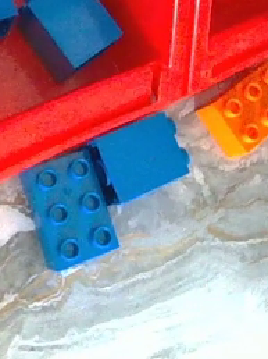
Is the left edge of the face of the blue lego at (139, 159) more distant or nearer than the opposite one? Nearer
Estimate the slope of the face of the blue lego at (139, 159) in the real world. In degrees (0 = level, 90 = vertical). 2°
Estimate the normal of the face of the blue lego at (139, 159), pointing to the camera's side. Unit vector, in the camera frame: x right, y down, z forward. [0.37, -0.10, -0.93]
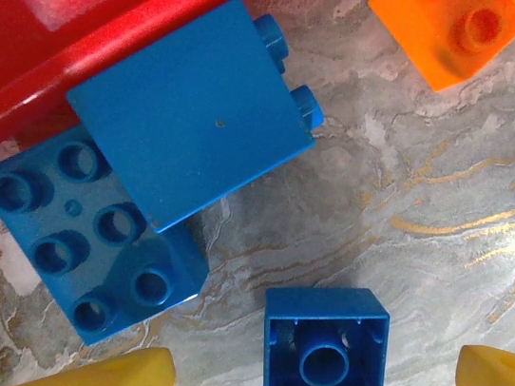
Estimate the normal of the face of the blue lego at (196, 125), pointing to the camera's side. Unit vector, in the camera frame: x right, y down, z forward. [-0.03, 0.09, -1.00]
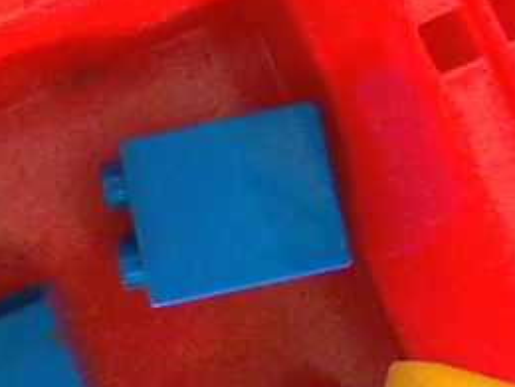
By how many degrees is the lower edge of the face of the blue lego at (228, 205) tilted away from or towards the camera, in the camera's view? Away by 4°
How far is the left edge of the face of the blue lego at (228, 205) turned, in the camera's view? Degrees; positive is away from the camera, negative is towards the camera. -6
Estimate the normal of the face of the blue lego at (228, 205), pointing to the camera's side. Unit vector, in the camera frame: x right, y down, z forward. [0.14, 0.05, -0.99]
